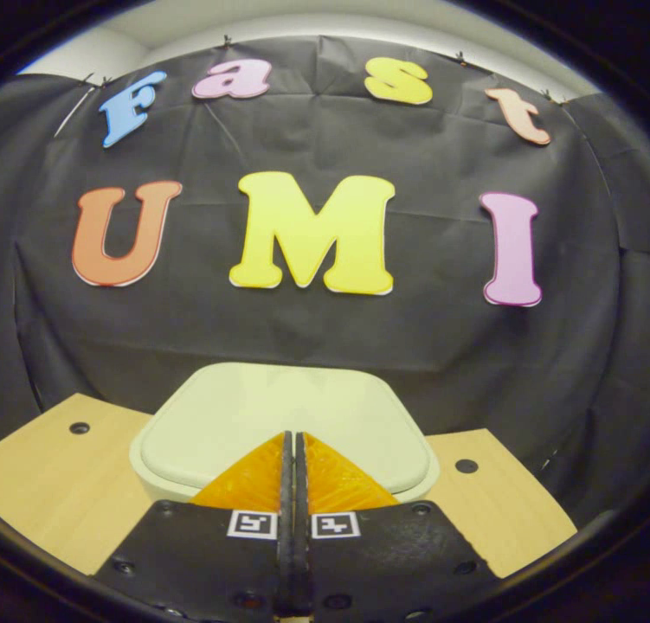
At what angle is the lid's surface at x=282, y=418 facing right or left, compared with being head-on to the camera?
4° right.

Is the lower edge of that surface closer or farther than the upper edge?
Closer.

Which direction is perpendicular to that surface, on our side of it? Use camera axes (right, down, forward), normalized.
[0.08, -0.98, -0.18]

